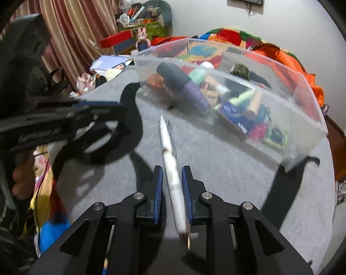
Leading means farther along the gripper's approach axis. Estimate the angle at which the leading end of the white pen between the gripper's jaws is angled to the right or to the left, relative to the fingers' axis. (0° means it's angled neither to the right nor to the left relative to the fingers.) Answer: 11 degrees to the left
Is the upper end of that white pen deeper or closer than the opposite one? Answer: deeper
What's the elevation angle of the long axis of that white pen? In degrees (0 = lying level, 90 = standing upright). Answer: 2 degrees
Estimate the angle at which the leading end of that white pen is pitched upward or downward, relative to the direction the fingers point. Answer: 33 degrees upward
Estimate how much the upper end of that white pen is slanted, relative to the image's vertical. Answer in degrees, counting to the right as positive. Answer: -11
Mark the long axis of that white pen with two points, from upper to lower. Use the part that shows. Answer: <161, 114> and <187, 249>
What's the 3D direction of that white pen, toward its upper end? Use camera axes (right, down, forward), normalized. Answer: (-0.17, -0.74, 0.66)
